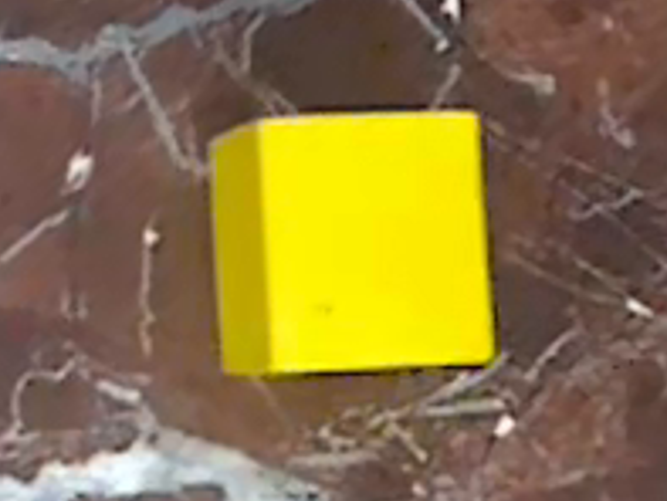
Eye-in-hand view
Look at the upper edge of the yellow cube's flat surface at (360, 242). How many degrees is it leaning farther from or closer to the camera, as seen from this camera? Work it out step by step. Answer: Normal (right, down, forward): x=0.24, y=-0.04, z=-0.97
Result: Farther by 3 deg
